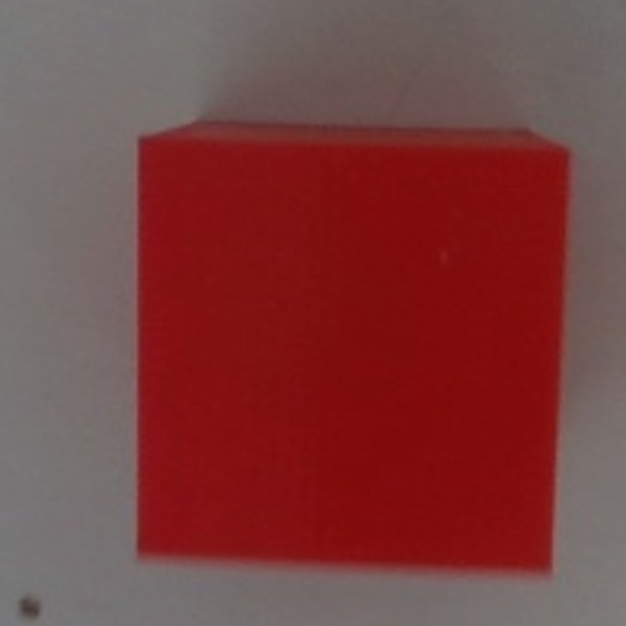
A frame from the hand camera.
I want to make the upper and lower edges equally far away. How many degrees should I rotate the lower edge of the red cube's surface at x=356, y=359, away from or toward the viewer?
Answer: turn it toward the viewer by 11 degrees
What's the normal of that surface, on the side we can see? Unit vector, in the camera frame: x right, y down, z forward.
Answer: (-0.02, 0.16, -0.99)
